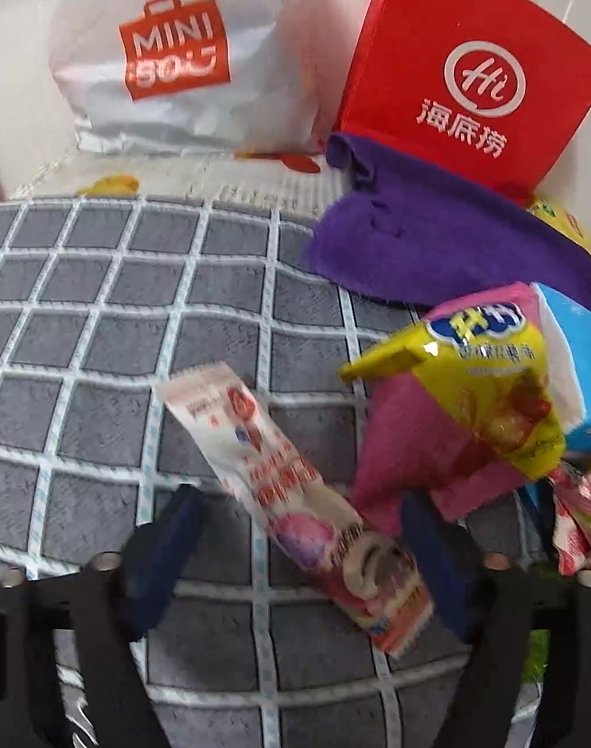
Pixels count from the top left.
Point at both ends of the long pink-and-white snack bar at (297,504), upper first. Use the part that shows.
(180,364) and (423,633)
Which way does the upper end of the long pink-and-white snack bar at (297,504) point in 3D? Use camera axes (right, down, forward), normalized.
(-0.66, -0.73, 0.20)
